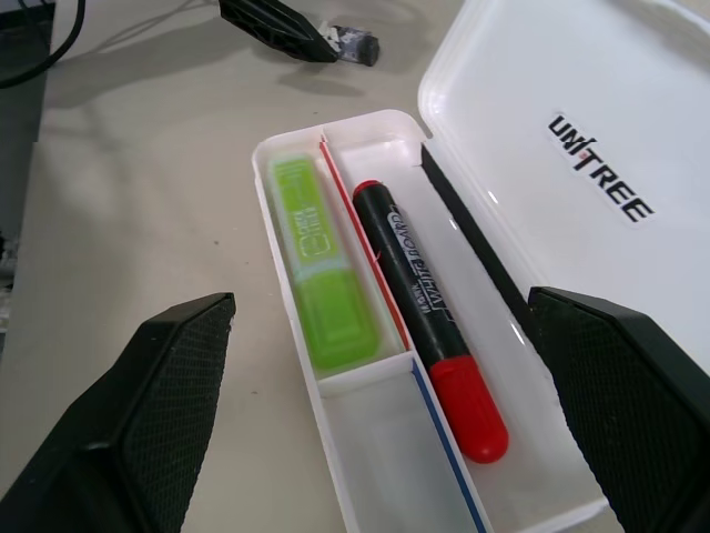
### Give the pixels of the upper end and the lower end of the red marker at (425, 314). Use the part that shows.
(363, 183) and (495, 461)

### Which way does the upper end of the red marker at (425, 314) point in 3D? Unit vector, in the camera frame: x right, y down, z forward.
[-0.31, -0.78, 0.54]

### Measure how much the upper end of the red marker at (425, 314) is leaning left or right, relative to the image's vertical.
left by 25°

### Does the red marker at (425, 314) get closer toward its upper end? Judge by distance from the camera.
no

